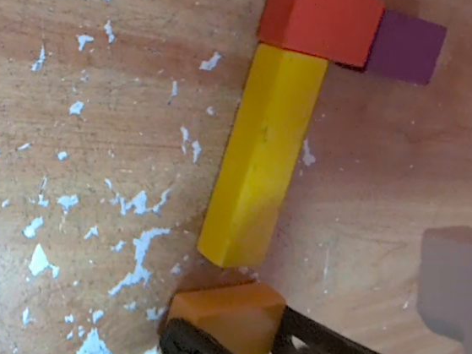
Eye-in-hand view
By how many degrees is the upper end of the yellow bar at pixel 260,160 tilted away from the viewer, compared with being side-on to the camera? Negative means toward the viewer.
-11
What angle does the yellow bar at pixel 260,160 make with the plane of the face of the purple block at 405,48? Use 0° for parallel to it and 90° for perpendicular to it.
1°
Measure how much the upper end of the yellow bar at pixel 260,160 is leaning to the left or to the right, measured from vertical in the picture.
16° to the right
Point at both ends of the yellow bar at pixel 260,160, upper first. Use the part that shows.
292,50 and 228,270
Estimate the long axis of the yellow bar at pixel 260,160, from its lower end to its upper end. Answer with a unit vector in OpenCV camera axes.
(0.30, -0.93, -0.22)
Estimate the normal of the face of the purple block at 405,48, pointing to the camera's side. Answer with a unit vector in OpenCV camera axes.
(0.73, 0.39, -0.56)
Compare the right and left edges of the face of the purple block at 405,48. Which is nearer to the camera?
the left edge
